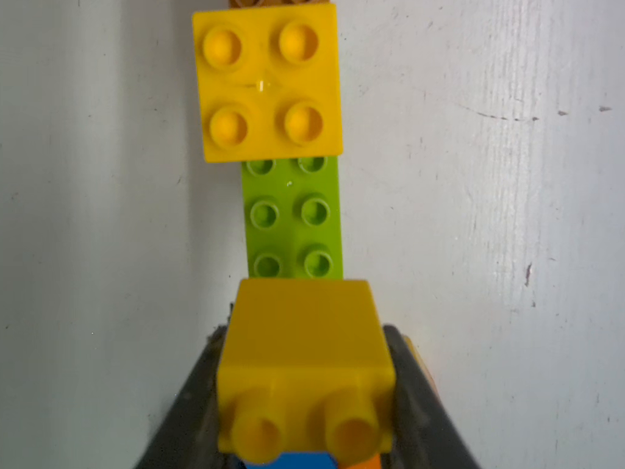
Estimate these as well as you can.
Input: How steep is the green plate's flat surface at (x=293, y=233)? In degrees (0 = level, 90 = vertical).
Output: 2°
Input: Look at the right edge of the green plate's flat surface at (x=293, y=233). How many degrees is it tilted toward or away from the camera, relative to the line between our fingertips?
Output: 0°
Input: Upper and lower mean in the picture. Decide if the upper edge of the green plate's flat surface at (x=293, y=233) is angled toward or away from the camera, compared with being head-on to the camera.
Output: Toward
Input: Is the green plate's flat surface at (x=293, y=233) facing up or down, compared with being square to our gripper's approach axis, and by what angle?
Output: Up by 23°
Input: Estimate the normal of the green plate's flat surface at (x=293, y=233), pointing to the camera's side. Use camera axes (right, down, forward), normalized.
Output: [0.01, 0.33, -0.94]
